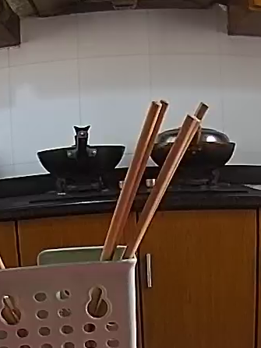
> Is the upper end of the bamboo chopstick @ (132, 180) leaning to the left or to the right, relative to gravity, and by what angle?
right by 20 degrees
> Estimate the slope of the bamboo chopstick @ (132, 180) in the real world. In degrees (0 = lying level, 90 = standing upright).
62 degrees
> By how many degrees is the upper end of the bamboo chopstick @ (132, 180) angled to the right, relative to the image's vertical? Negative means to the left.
19
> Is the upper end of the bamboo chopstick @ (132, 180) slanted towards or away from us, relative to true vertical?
towards
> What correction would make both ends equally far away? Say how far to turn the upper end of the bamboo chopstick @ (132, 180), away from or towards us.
turn it away from us by 22 degrees
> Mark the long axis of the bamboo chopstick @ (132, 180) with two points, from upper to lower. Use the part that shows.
(160, 99) and (105, 261)
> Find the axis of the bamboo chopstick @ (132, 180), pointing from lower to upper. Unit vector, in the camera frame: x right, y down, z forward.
[0.29, -0.89, -0.35]
